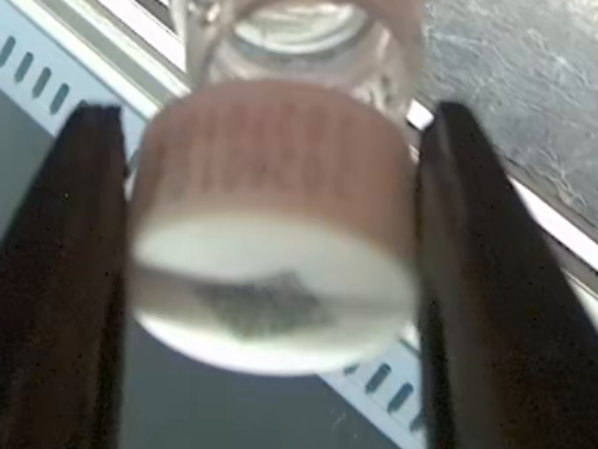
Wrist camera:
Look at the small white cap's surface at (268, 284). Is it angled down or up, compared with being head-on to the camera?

down

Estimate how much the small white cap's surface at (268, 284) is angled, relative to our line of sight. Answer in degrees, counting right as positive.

-1

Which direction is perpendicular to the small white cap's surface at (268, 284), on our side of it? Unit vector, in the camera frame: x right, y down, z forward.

x=0.01, y=0.76, z=-0.65

